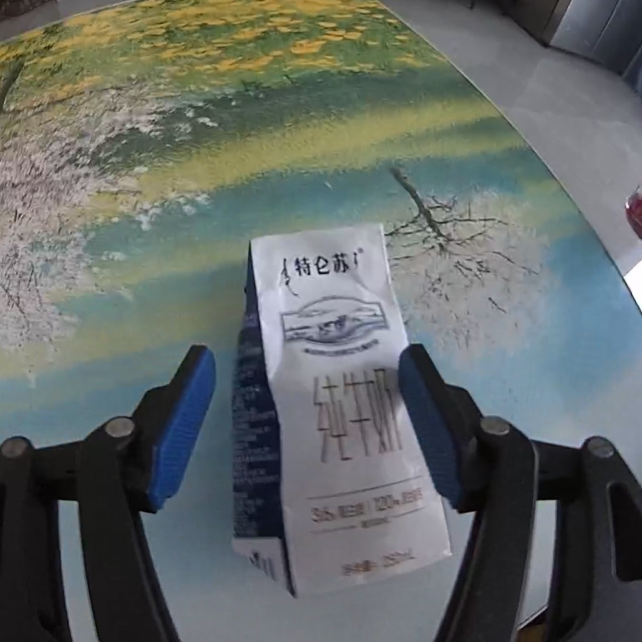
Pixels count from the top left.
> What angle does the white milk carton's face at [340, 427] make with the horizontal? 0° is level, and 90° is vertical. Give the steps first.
Normal (right, down, forward): x=0.03, y=-0.38, z=-0.92
Up: x=0.13, y=-0.35, z=-0.93
Result: 6 deg.
